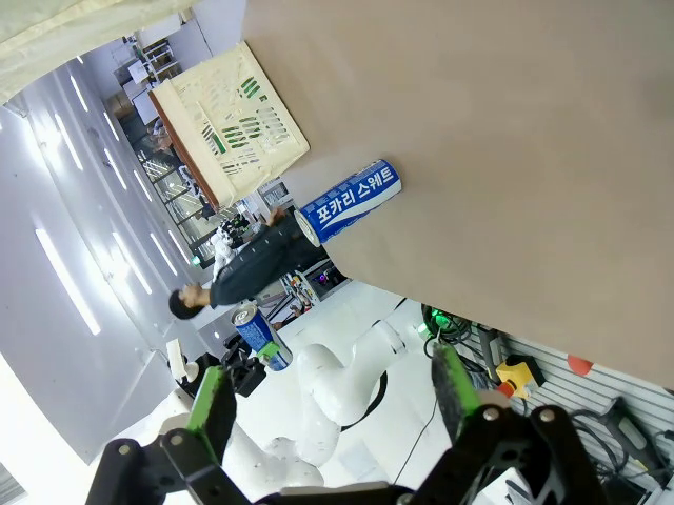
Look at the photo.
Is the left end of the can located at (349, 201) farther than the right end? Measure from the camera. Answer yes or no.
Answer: no
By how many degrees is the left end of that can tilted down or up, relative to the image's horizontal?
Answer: down by 34 deg
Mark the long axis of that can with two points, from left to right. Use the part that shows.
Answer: (303, 232) and (395, 171)
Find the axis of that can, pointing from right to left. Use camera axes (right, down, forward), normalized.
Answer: [-0.80, 0.57, -0.20]
